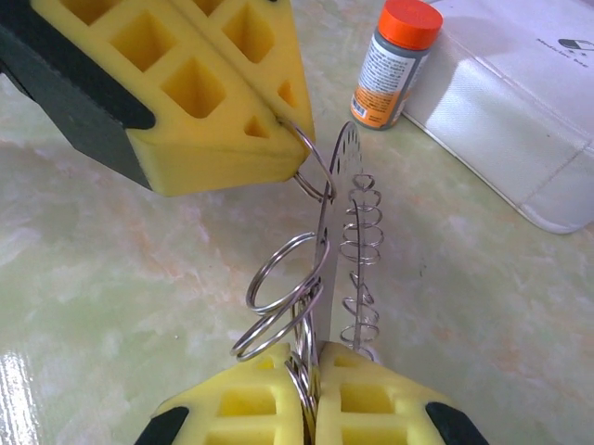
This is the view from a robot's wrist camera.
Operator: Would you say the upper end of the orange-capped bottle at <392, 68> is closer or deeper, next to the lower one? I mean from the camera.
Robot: closer
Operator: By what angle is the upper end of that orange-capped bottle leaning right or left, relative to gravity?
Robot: 1 degree right
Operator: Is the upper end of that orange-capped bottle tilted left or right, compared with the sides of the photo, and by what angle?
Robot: 23 degrees right
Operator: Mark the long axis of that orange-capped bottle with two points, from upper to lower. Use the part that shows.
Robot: <421, 1> and <367, 127>
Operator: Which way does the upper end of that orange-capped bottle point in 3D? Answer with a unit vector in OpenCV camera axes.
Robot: x=0.18, y=-0.56, z=-0.81
